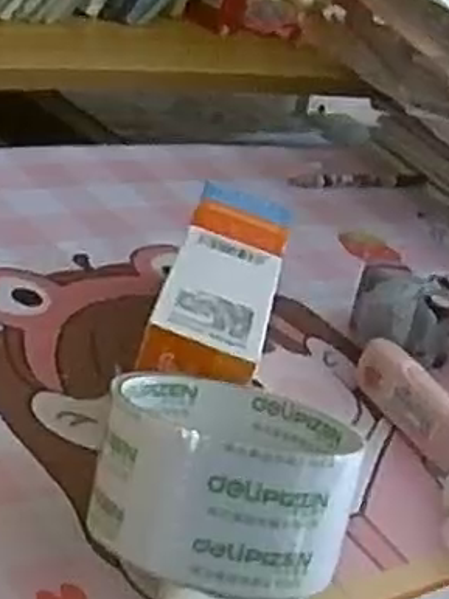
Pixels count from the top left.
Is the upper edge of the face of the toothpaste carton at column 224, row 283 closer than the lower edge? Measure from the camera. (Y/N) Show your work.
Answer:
Normal (right, down, forward): x=0.31, y=-0.84, z=-0.46
Result: N
